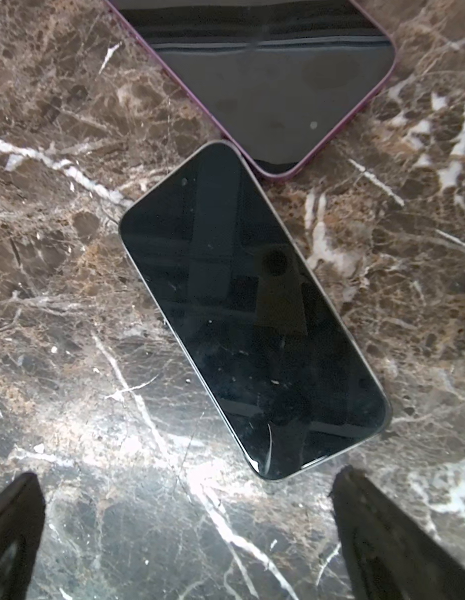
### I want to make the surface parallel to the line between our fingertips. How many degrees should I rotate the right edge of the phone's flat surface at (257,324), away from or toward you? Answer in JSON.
{"turn": "away", "degrees": 15}

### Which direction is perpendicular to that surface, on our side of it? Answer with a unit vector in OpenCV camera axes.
x=-0.12, y=0.09, z=-0.99

